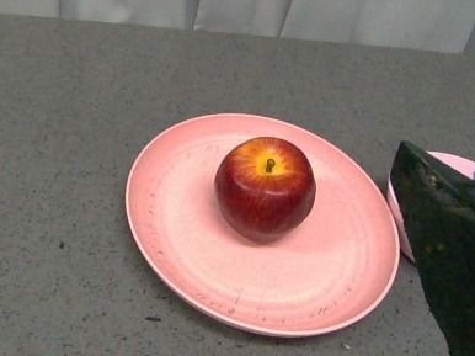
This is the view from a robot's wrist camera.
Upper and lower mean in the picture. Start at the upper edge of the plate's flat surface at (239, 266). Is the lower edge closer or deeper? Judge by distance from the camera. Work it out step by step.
Normal (right, down, forward): (0.18, -0.66, -0.73)
Result: closer
